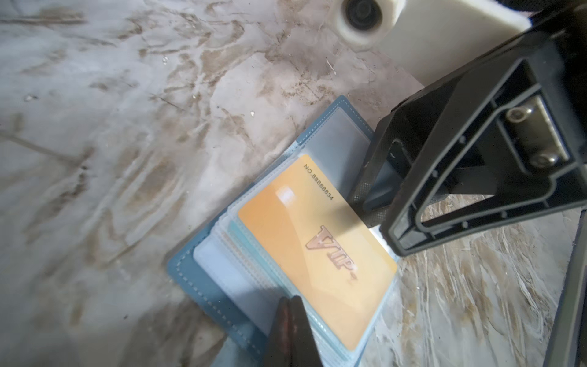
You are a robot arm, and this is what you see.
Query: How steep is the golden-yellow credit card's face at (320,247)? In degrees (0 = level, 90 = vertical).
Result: 6°
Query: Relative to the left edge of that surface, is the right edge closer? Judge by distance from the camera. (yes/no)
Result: no
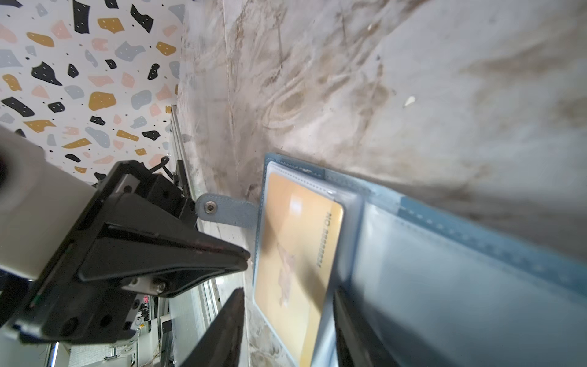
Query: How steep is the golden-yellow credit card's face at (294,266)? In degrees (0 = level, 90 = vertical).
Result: 3°
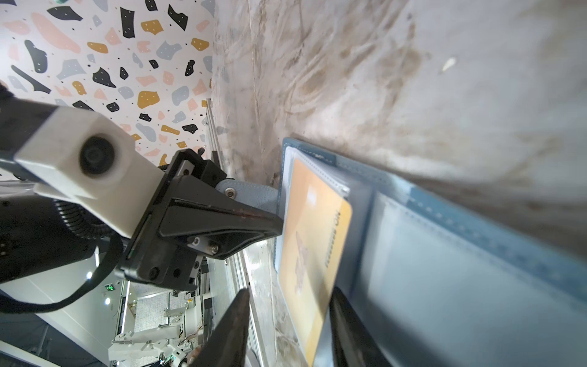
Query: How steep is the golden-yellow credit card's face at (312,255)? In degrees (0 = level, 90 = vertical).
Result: 5°
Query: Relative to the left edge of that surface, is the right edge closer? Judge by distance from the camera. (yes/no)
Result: yes
